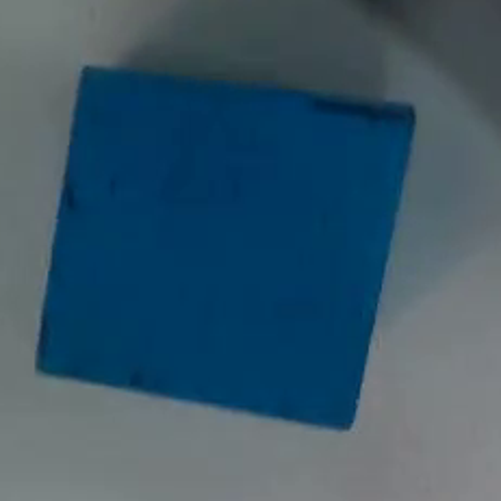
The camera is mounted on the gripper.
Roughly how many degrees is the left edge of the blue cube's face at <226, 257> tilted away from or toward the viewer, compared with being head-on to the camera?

2 deg away from the viewer.

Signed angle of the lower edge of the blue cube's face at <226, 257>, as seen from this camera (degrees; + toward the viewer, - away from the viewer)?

-6

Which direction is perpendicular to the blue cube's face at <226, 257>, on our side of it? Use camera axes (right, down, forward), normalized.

[-0.02, 0.10, -0.99]

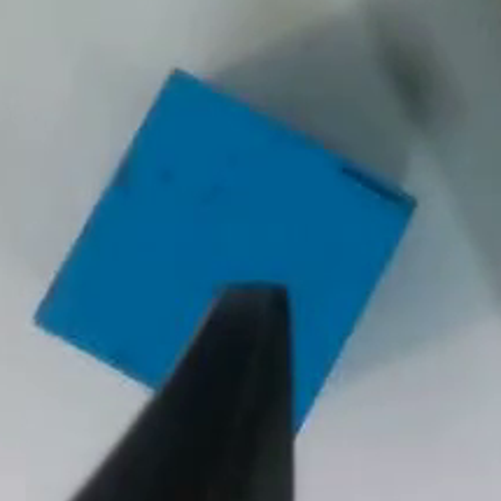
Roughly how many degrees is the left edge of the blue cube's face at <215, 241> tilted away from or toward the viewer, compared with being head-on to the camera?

4 deg away from the viewer.

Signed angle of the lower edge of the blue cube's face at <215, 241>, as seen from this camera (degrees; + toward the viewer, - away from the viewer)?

-2

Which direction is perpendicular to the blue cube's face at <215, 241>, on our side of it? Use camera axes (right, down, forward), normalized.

[-0.04, 0.04, -1.00]

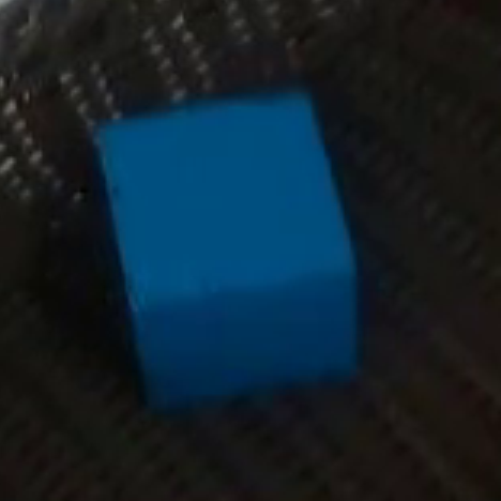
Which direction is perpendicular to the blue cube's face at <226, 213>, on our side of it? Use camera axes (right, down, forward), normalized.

[-0.04, -0.48, -0.87]

